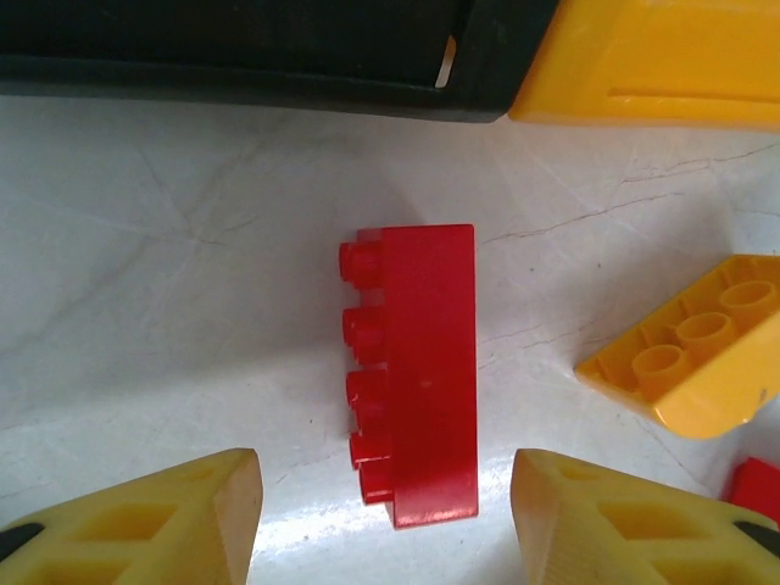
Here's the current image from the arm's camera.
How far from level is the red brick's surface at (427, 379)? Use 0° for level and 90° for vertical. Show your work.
Normal (right, down, forward): (0.15, 0.13, -0.98)
Up: (0.22, 0.12, -0.97)
Result: 4°
